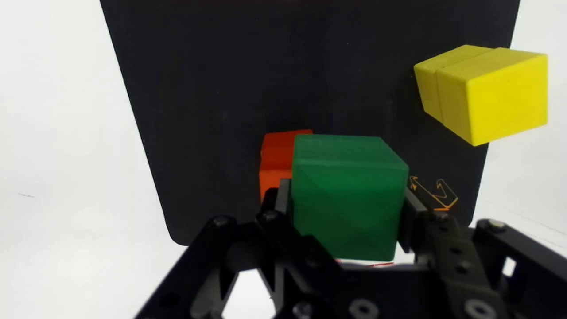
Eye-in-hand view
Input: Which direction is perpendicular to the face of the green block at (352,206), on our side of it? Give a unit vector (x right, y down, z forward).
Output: x=-0.13, y=0.28, z=-0.95
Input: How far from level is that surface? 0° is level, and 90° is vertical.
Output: 11 degrees
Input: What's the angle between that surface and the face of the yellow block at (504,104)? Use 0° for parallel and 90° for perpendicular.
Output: 11 degrees
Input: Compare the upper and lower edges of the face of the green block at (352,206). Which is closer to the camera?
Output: Upper
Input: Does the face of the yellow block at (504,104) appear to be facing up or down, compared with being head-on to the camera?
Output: Down
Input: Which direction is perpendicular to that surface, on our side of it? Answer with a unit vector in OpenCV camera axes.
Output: x=-0.03, y=0.43, z=-0.90
